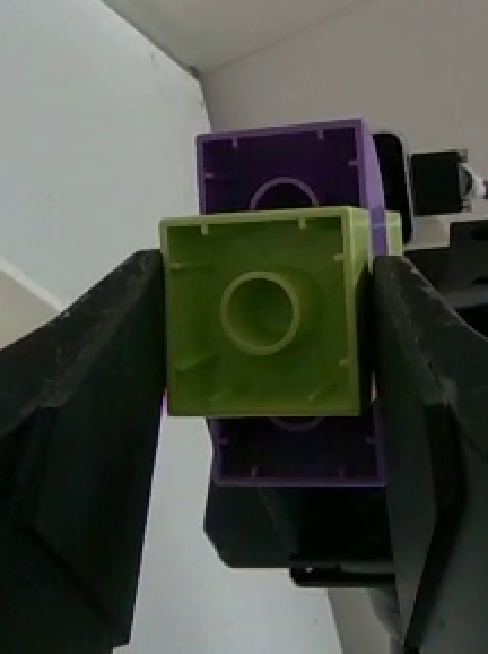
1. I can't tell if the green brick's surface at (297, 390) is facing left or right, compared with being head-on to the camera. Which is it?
left
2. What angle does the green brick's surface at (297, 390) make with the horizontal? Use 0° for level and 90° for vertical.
80 deg
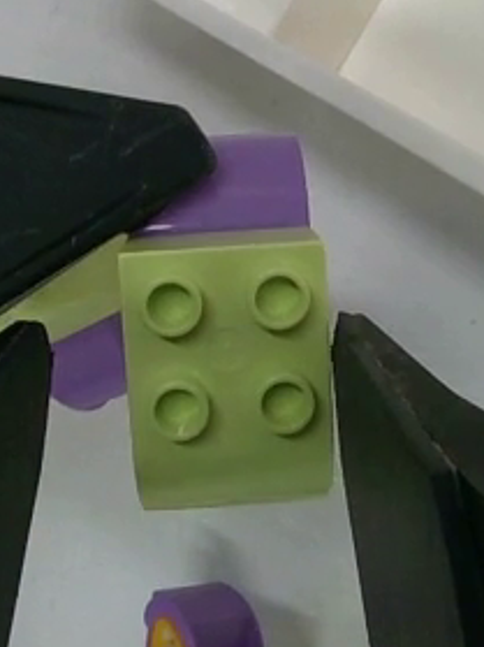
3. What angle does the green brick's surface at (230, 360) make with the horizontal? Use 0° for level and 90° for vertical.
41 deg
